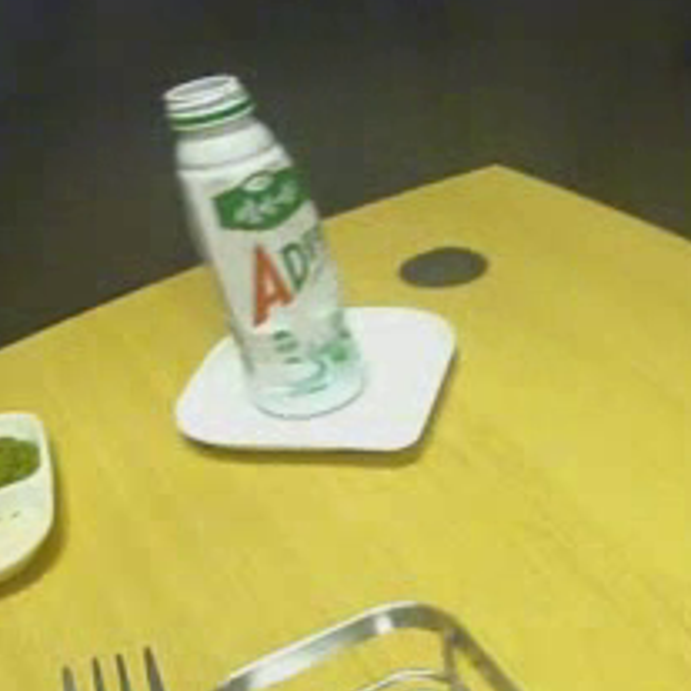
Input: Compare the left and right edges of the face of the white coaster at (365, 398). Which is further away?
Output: the left edge
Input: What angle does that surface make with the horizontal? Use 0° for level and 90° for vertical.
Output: 1 deg
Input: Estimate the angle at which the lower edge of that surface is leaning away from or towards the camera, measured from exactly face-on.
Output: 56 deg towards the camera
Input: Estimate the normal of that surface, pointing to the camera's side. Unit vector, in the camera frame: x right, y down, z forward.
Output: x=-0.23, y=-0.83, z=-0.50
